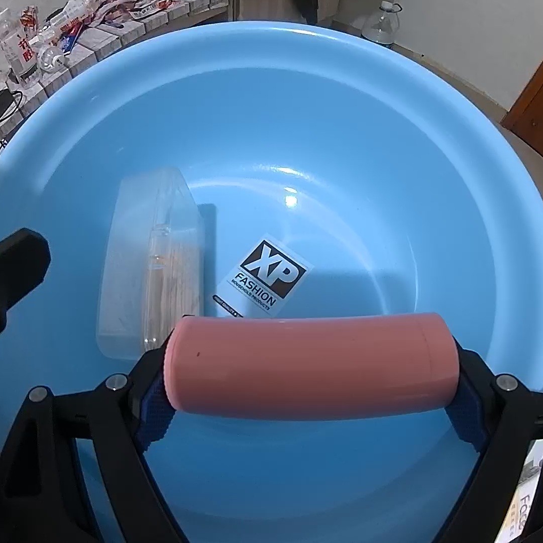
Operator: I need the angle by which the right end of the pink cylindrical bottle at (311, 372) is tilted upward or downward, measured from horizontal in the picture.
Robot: 2° up
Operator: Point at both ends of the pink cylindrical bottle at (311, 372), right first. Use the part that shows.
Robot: (457, 356) and (164, 366)
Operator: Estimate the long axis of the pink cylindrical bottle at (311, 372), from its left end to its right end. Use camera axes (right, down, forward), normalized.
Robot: (1.00, -0.01, -0.08)
